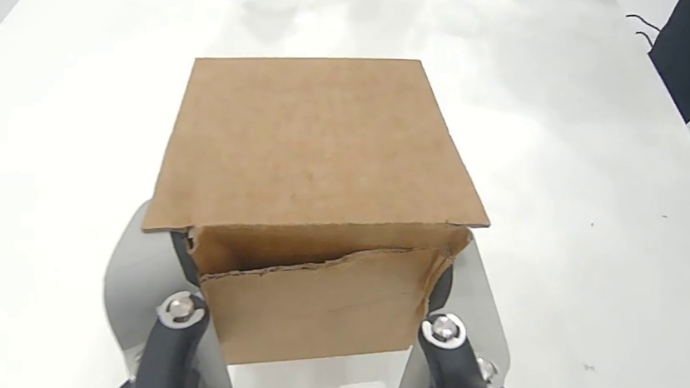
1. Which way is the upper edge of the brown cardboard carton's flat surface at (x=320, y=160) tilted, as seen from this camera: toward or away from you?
away
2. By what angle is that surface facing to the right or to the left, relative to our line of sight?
right by 4°
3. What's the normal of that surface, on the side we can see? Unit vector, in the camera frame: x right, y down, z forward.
[0.10, -0.66, -0.75]
